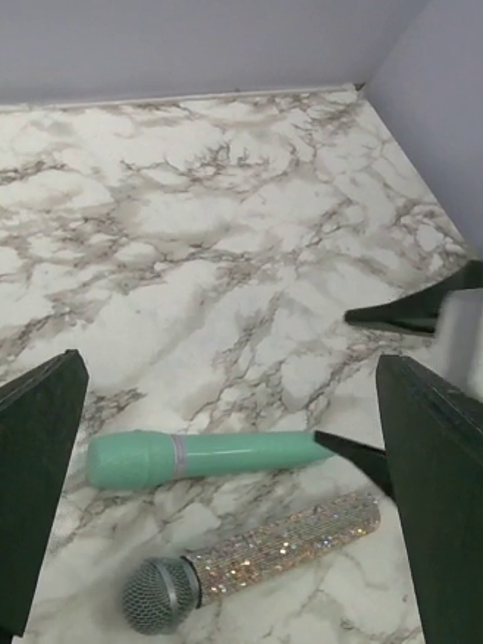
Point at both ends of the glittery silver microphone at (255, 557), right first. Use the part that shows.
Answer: (378, 504) and (124, 614)
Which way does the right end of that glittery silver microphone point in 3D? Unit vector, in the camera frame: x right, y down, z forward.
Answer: [0.81, -0.09, 0.58]
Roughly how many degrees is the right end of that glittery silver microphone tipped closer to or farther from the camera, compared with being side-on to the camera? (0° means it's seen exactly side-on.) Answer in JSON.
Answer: {"direction": "farther", "degrees": 33}
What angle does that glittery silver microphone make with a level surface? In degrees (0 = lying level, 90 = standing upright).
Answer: 5 degrees.
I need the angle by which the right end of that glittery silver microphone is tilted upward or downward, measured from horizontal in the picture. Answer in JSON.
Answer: {"direction": "up", "degrees": 23}
